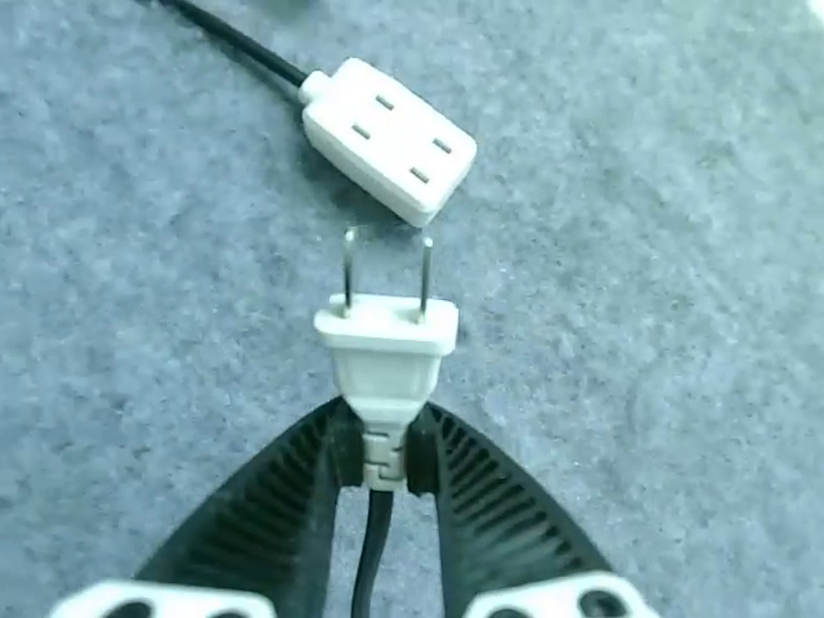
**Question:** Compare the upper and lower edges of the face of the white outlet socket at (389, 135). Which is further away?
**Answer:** the upper edge

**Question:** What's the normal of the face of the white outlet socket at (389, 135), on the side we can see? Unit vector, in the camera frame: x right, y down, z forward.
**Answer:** x=0.07, y=-0.16, z=-0.98

